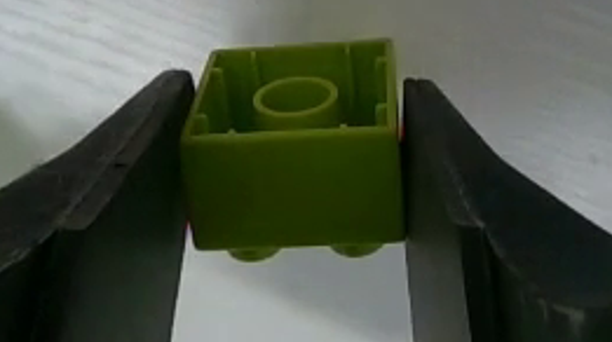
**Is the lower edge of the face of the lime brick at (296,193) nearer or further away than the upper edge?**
Further away.

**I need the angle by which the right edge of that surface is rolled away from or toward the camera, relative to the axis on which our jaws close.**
3° away.

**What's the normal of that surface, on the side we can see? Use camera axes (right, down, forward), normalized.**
[0.02, 0.49, -0.87]

